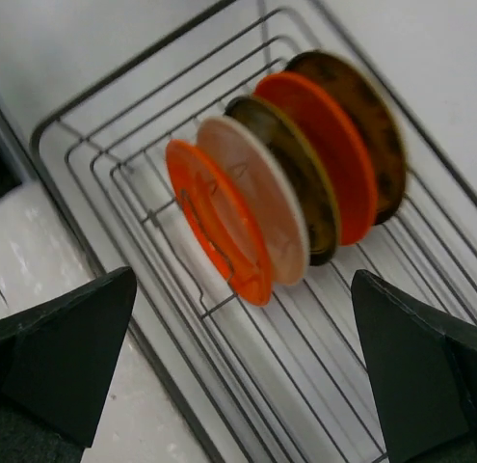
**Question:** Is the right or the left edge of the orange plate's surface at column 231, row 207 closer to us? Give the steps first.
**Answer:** Normal (right, down, forward): x=-0.81, y=0.48, z=-0.32
Result: the right edge

